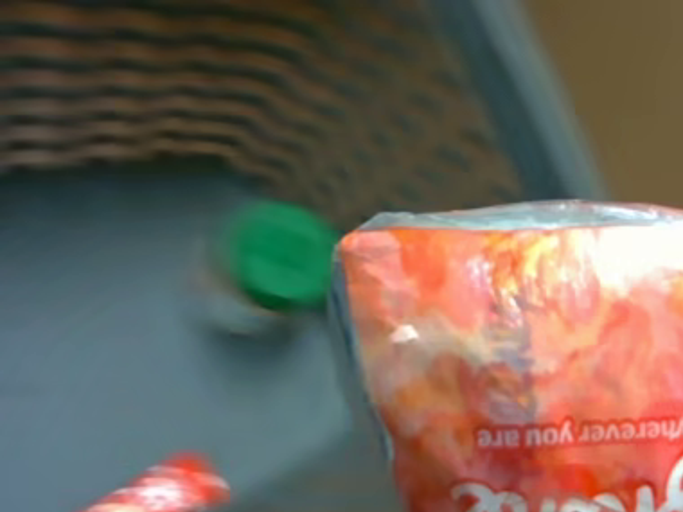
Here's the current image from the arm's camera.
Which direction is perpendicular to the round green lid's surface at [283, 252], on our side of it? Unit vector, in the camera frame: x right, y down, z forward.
(0.33, -0.35, -0.88)
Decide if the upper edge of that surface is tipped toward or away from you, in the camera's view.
away
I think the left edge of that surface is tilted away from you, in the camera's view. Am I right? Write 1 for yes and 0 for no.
0
